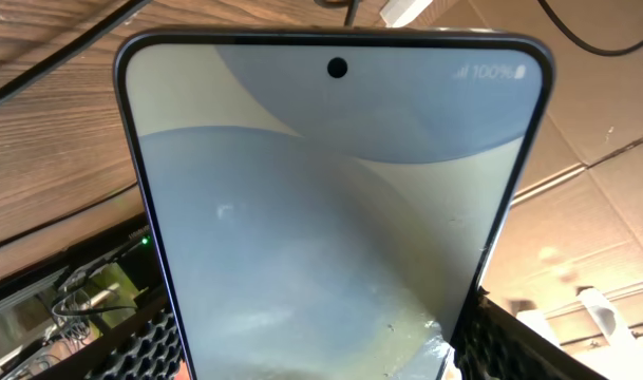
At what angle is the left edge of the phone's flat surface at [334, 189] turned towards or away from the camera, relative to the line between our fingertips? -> 0 degrees
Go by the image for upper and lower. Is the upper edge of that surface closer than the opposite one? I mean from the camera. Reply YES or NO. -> YES
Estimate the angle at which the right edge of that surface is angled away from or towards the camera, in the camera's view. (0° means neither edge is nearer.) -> Away from the camera by 4 degrees
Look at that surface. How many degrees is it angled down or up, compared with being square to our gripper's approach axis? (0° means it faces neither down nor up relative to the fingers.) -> Down by 2 degrees
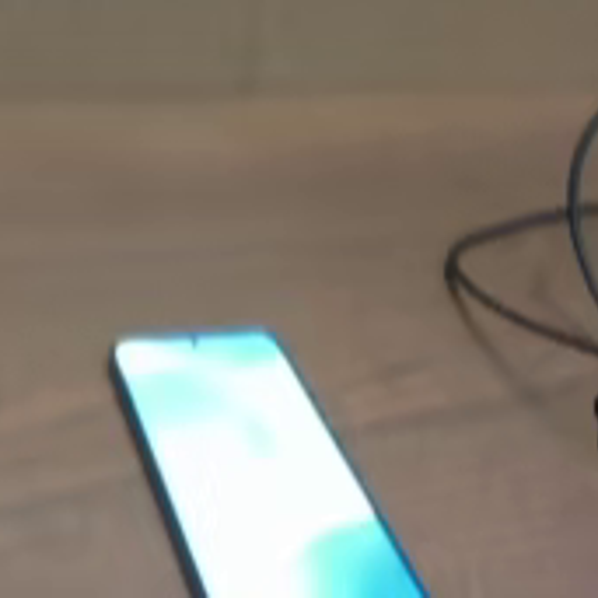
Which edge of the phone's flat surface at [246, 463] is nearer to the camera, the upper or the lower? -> The lower edge
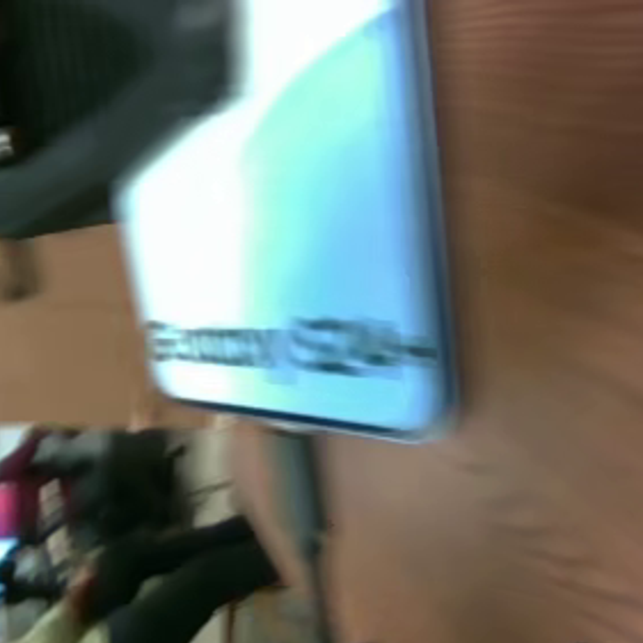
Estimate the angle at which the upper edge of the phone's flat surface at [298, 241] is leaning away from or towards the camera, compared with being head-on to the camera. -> Towards the camera by 7 degrees
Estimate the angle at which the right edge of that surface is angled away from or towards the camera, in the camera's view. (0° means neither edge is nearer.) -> Towards the camera by 45 degrees
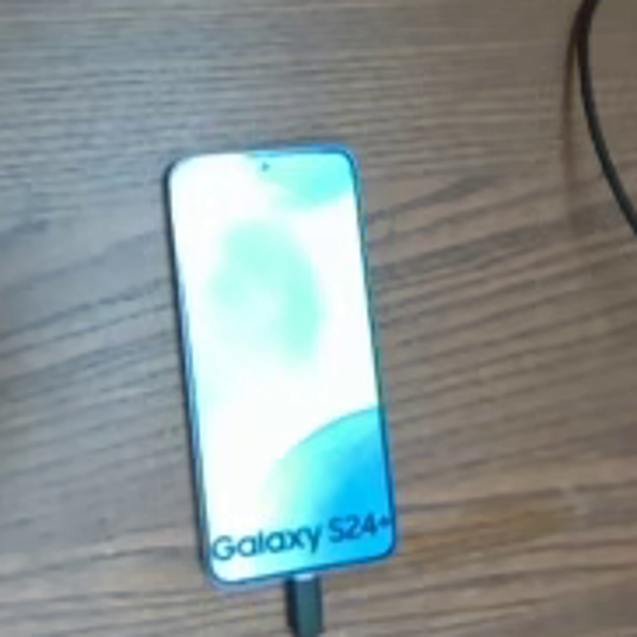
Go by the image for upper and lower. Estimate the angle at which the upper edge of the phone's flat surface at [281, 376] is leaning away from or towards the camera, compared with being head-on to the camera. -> Towards the camera by 4 degrees
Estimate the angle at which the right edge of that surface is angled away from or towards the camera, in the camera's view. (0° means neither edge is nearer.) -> Away from the camera by 17 degrees
